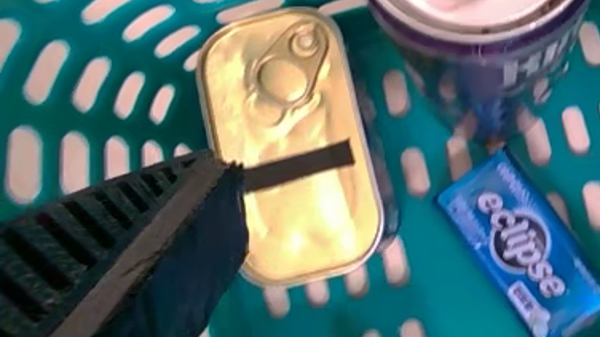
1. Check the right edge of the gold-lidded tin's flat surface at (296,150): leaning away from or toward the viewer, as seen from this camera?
Toward the viewer
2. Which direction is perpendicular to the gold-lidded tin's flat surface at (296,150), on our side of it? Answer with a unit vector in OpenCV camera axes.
[-0.28, -0.06, -0.96]
